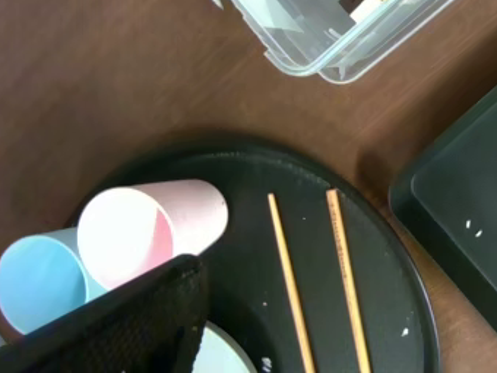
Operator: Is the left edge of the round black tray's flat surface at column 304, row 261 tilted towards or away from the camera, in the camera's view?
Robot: away
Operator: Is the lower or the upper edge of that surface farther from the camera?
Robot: lower
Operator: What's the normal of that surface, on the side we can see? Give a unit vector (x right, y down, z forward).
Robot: x=-0.50, y=0.20, z=-0.85
